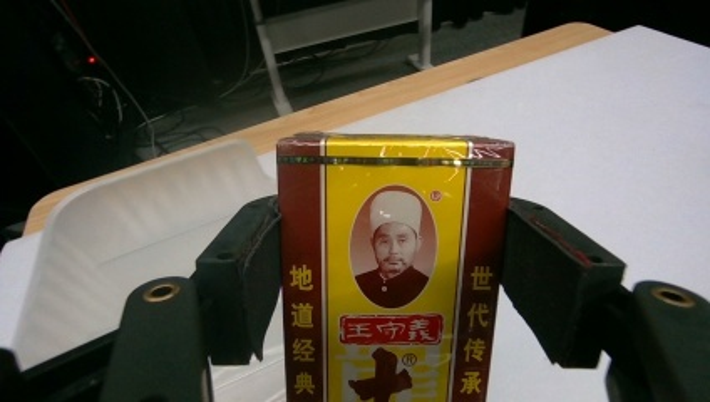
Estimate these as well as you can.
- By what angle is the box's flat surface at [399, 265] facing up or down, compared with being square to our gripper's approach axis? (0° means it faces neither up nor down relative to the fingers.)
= 8 deg up
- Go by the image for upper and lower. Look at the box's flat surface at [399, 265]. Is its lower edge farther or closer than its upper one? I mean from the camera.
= Farther
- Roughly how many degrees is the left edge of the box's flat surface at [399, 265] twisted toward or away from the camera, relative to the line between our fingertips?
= 0 deg
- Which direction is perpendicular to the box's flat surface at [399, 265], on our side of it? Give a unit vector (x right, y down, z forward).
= (0.00, 0.17, -0.99)
